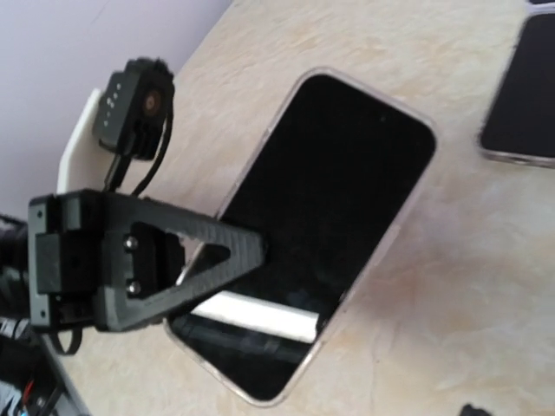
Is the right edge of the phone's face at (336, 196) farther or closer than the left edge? closer
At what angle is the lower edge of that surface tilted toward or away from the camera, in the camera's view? 7 degrees toward
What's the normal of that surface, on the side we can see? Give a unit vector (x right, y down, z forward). [-0.33, -0.10, -0.94]
